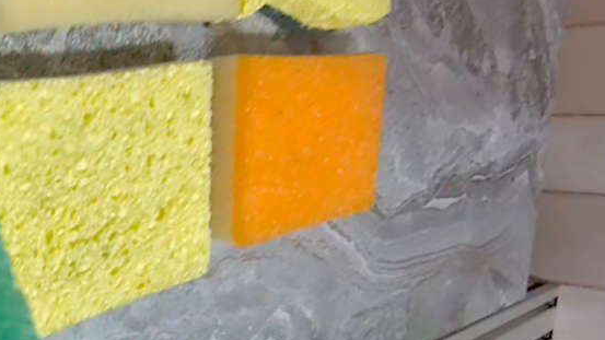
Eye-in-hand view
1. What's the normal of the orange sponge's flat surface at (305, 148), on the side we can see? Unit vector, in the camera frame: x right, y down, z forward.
(0.86, 0.08, -0.51)
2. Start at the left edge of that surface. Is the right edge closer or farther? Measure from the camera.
farther
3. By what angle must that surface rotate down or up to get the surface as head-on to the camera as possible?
turn it 7° up
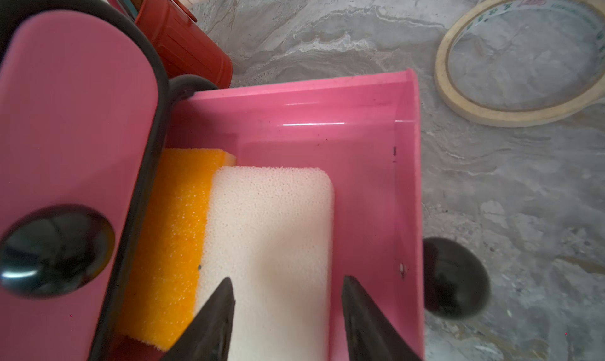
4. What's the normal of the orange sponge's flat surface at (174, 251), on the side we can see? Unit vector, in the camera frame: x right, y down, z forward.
(-0.19, -0.13, -0.97)
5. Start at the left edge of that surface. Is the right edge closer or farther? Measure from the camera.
closer
